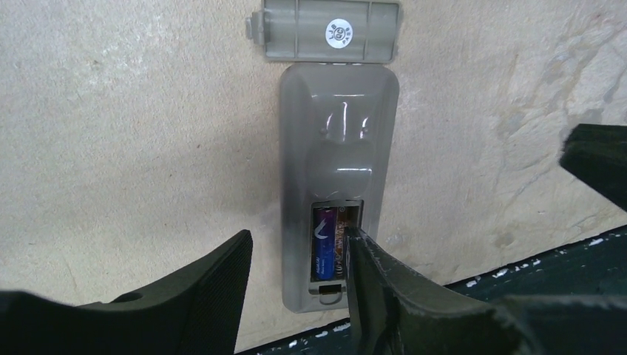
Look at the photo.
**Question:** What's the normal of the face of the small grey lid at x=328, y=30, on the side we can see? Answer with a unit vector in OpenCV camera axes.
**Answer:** [0.18, 0.43, -0.89]

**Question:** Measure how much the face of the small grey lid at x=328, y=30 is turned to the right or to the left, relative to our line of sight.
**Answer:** 13° right.

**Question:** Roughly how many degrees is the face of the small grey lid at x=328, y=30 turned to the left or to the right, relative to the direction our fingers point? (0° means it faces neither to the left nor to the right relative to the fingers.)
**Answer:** 11° right.

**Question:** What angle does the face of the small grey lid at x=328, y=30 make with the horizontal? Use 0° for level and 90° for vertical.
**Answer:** 2°.

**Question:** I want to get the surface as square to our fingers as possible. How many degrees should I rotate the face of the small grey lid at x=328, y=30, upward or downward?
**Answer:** Turn it 22° down.

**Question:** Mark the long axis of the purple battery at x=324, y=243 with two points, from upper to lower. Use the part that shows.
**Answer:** x=324, y=208 and x=324, y=279

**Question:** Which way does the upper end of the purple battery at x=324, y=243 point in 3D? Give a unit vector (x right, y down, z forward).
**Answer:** [-0.01, -0.89, -0.46]

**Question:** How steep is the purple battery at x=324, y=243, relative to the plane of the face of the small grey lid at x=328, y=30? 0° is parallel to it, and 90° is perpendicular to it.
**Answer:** 1°.

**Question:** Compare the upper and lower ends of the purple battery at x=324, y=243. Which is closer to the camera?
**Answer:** Upper.

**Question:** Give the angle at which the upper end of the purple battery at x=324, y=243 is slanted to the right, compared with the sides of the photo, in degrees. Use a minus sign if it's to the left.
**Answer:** 0

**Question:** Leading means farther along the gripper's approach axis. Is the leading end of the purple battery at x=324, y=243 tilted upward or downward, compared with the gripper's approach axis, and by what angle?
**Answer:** 70° up.

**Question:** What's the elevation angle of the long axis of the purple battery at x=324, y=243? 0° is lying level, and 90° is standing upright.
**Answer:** 0°.

